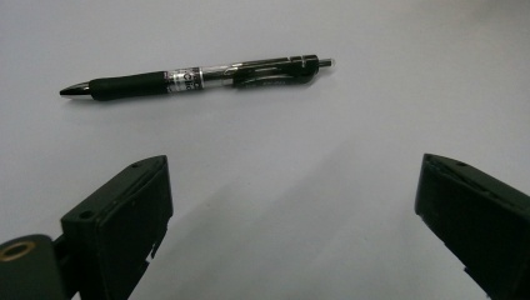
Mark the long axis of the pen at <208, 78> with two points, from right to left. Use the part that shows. <334, 65> and <60, 94>
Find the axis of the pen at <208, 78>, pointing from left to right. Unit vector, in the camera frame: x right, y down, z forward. [0.98, -0.14, 0.13]
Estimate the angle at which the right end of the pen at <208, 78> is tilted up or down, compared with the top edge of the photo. 6° up
